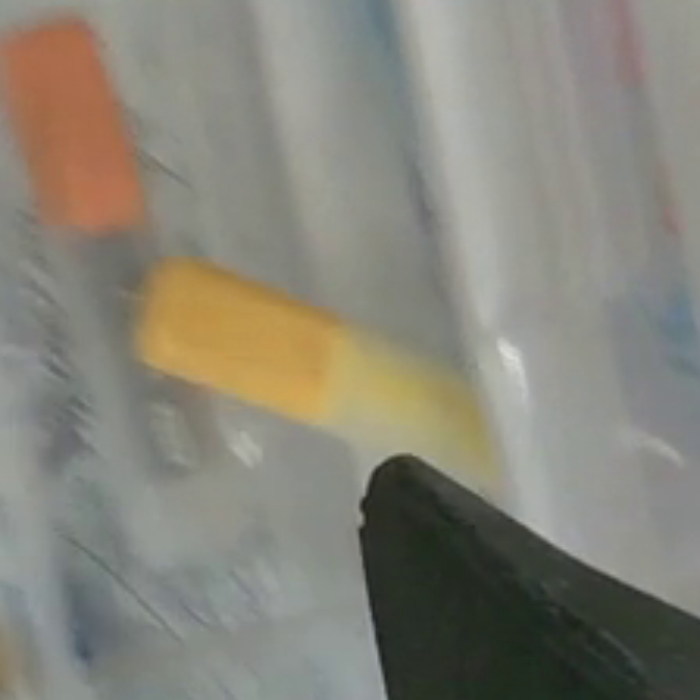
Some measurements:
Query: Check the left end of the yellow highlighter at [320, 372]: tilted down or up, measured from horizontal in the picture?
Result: Up.
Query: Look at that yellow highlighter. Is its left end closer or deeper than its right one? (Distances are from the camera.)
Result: Closer.
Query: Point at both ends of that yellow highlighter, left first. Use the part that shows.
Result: [141, 297] and [506, 450]
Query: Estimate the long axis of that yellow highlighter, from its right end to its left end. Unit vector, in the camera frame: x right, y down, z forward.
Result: (-0.78, -0.34, -0.53)
